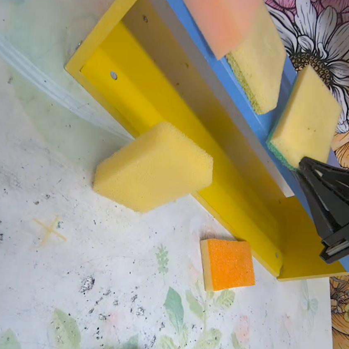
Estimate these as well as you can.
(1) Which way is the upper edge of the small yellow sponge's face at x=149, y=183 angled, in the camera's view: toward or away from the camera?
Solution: toward the camera
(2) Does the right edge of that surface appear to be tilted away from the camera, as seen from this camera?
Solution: no
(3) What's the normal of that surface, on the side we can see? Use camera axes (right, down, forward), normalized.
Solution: x=-0.10, y=0.83, z=-0.55
